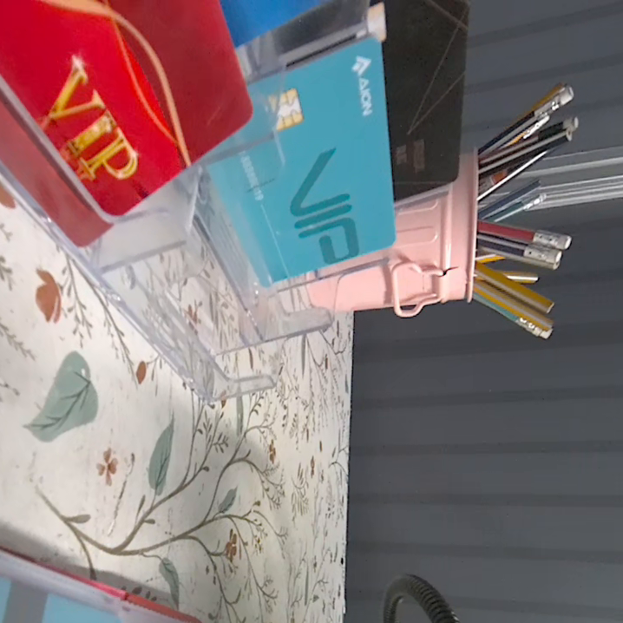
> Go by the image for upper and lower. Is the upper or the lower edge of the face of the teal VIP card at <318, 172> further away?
Lower.
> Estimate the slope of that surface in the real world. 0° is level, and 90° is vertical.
78 degrees.
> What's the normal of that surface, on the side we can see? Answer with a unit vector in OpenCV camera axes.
x=0.17, y=0.85, z=-0.51
